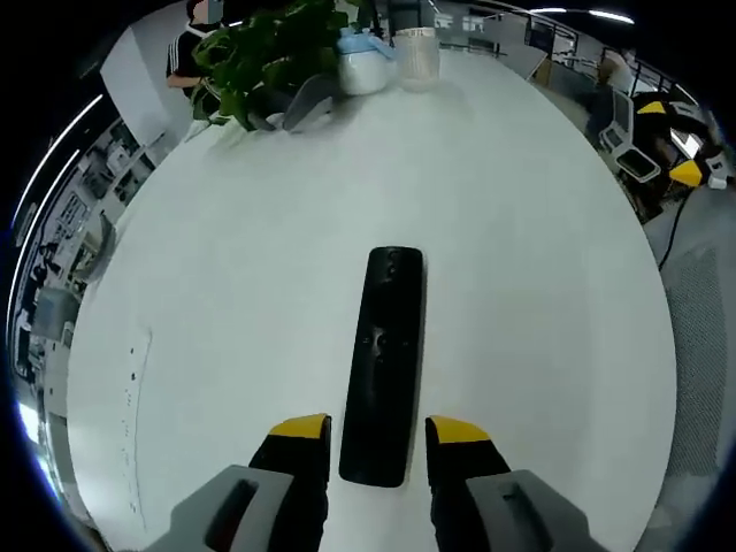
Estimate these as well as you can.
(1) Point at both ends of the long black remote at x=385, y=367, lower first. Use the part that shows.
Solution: x=370, y=485 and x=397, y=247
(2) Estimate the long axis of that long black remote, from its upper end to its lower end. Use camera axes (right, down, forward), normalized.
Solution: x=-0.14, y=0.88, z=-0.46
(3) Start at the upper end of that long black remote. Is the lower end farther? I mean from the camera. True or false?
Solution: false
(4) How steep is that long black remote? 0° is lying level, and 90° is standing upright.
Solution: 0°
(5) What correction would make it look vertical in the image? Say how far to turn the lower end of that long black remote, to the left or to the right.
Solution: turn it 7° to the right
